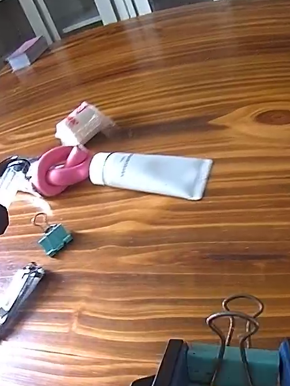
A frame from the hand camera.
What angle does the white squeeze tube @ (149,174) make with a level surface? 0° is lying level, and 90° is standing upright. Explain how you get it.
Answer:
Ends: right (208,183); left (89,166)
Axis, left to right (right, down, forward): (0.96, 0.15, -0.23)
Up: (-0.34, -0.67, -0.66)
Result: 16°
